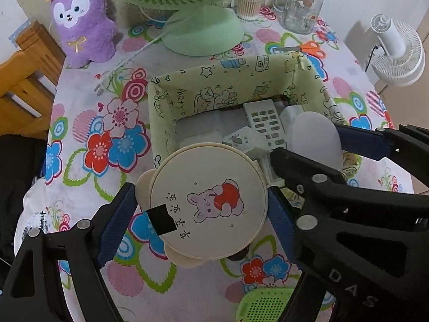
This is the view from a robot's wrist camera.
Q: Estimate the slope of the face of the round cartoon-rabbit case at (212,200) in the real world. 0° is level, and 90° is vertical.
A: 8°
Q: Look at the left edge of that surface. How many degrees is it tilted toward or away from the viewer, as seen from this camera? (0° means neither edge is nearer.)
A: 3° toward
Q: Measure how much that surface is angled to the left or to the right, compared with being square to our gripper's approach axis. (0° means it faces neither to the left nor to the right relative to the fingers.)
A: 2° left
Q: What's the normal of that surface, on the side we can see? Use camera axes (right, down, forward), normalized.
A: x=0.06, y=-0.13, z=-0.99
